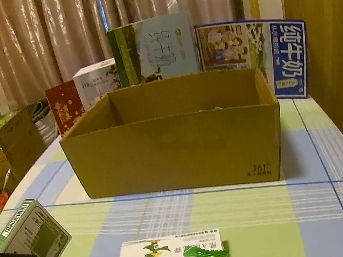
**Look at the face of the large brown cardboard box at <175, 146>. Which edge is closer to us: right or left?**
Right

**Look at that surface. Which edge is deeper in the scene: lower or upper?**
Lower

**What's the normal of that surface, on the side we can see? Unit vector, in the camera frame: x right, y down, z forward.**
x=-0.15, y=0.48, z=-0.86

